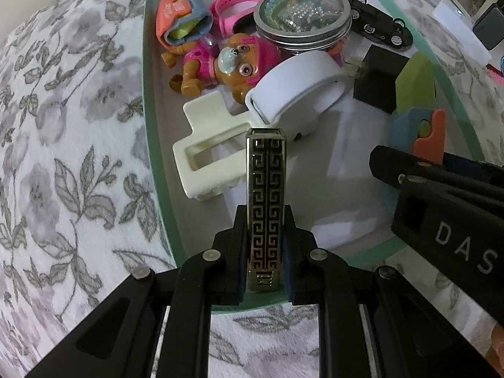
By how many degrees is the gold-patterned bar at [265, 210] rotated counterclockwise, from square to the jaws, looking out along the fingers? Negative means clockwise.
0
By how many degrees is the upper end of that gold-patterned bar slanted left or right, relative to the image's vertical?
0 degrees.
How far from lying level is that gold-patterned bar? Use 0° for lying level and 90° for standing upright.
24 degrees.
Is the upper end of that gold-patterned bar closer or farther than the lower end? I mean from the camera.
Closer.
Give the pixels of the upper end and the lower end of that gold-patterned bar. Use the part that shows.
[265, 128] and [264, 291]
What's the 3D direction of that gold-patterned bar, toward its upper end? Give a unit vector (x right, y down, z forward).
[-0.01, -0.96, -0.28]
